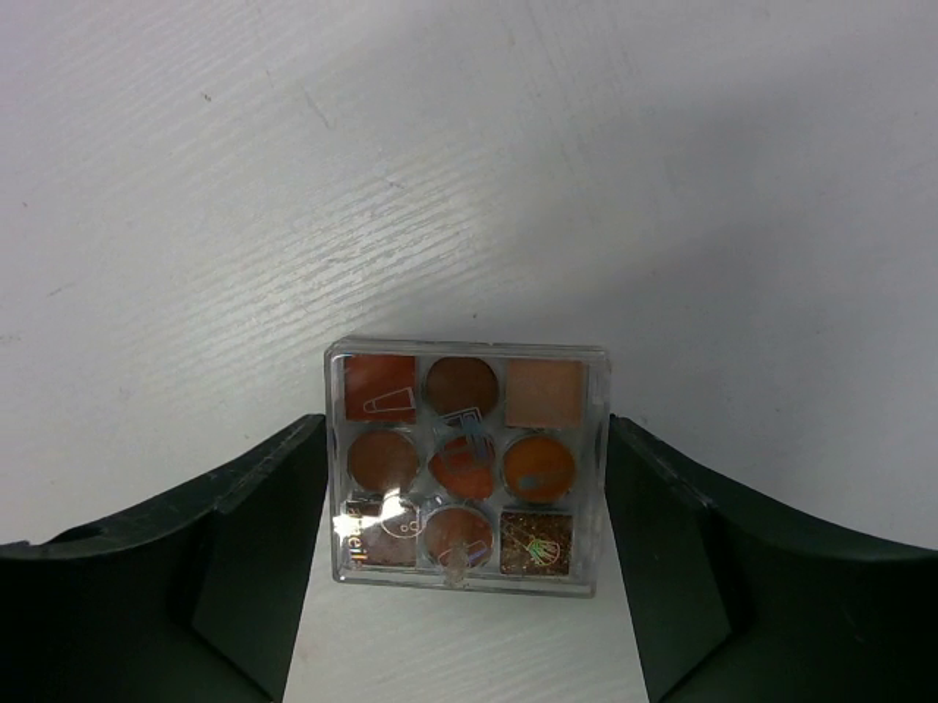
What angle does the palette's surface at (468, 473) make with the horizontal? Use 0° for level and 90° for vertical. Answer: 3°
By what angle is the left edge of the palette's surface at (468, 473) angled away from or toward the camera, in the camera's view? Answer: 2° away from the camera
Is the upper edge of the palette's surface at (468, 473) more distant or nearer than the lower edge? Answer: Nearer
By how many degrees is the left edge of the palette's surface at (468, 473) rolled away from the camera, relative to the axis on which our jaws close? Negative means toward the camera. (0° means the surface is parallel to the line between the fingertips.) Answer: 1
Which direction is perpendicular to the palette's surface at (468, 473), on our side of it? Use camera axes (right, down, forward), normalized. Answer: (-0.03, 0.18, -0.98)
